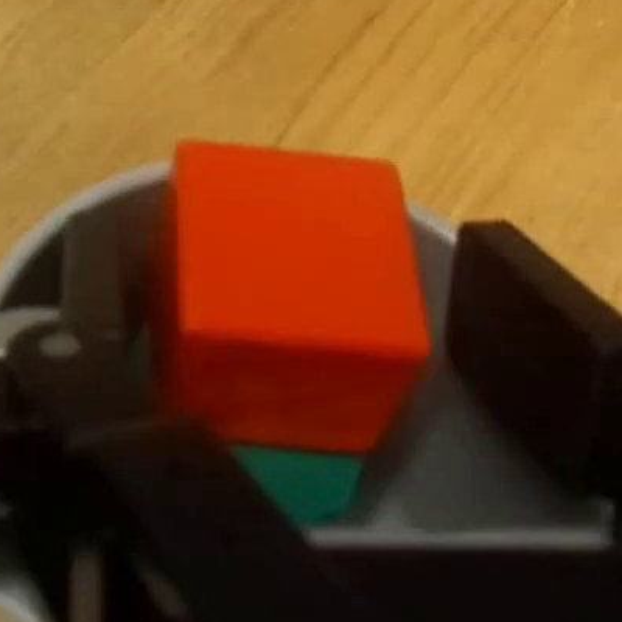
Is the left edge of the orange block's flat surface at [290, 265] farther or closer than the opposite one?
Closer

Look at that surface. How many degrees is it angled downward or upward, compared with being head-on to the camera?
41° up

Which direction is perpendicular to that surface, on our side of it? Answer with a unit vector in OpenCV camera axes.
[0.20, -0.61, -0.77]

